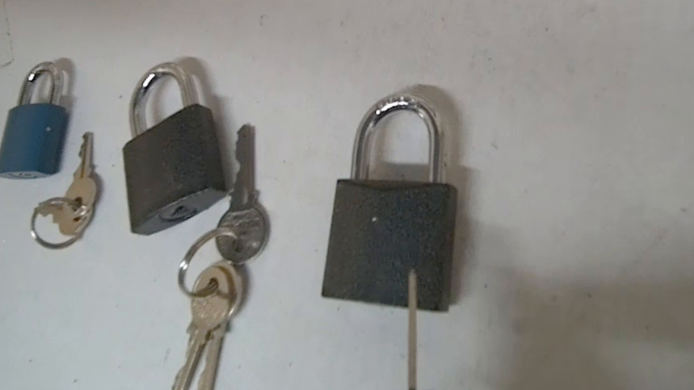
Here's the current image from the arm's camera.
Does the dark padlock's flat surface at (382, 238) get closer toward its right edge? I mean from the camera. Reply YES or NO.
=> YES
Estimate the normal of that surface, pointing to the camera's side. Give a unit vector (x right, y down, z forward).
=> (-0.44, -0.13, -0.89)
